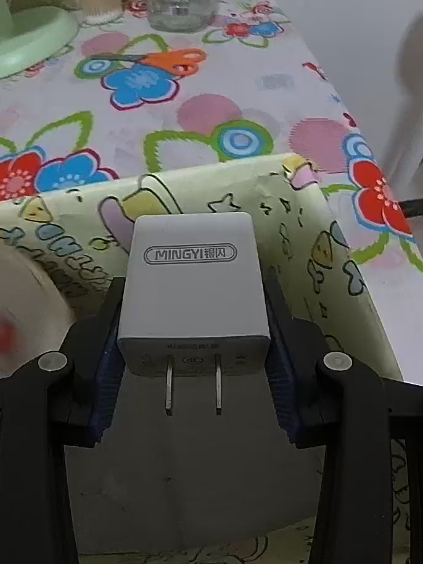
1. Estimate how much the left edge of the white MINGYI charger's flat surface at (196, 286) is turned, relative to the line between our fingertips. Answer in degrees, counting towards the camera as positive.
-4
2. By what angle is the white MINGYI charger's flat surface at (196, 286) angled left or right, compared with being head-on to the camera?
left by 4°
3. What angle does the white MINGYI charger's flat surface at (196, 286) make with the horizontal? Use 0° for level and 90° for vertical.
5°
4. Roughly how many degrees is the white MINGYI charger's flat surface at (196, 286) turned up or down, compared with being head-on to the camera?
up by 31°
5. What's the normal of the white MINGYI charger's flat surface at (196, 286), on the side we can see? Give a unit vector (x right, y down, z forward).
x=-0.03, y=-0.53, z=-0.85
